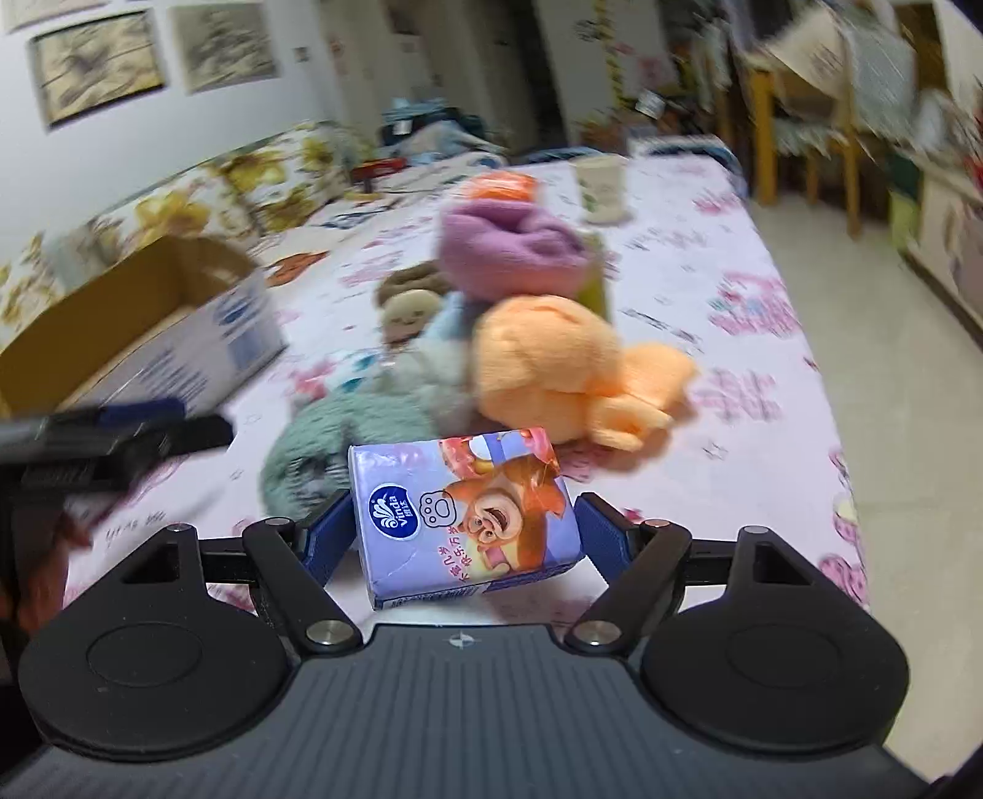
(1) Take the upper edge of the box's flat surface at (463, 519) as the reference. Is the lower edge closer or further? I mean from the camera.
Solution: closer
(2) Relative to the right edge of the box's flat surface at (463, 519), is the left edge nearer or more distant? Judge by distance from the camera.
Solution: nearer
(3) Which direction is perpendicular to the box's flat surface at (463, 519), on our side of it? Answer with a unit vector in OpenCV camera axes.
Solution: x=0.24, y=-0.49, z=-0.84
